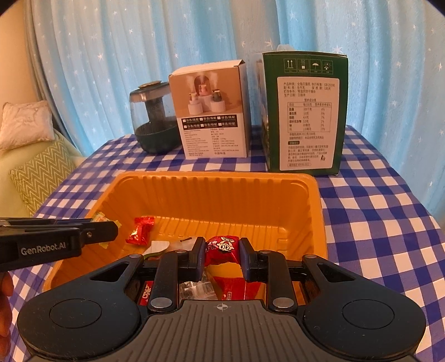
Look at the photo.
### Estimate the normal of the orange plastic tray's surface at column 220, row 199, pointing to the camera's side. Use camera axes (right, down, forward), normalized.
[-0.25, 0.42, -0.87]

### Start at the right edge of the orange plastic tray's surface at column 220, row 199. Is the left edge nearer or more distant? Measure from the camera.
More distant

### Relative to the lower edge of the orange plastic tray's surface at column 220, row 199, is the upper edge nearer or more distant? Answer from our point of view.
Nearer

